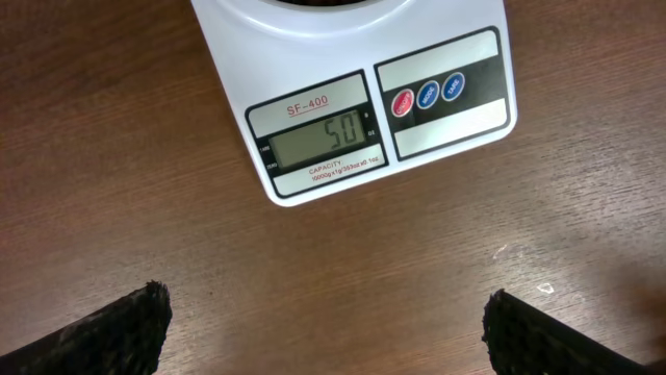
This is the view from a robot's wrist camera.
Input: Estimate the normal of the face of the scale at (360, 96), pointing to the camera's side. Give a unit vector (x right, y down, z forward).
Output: (0.06, 0.31, -0.95)
